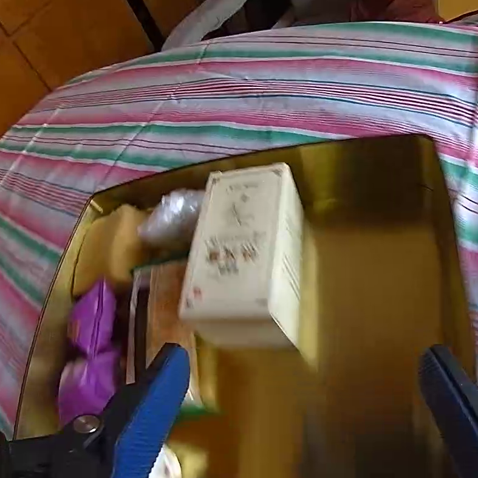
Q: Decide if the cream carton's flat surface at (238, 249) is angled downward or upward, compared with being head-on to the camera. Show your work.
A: Normal (right, down, forward): [-0.37, -0.53, -0.77]
Result: upward
